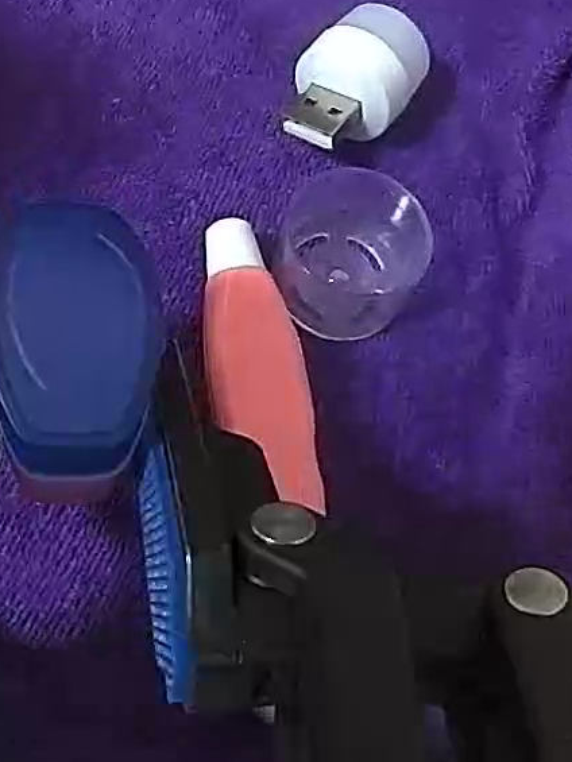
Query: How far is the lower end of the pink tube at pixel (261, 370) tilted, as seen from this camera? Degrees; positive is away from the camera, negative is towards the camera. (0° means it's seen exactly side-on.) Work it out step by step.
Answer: Ends: lower (306, 517); upper (212, 223)
Axis, upper to lower (right, down, forward): (0.30, 0.88, -0.37)
Result: -23
